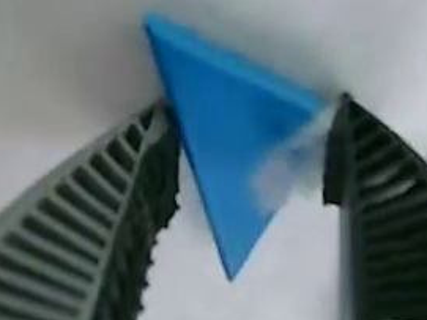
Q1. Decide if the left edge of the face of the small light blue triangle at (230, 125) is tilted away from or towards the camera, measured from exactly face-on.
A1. towards the camera

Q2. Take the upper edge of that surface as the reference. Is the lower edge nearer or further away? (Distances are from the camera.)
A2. further away

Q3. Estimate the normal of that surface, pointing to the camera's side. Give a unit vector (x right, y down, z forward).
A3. x=0.19, y=0.47, z=-0.87

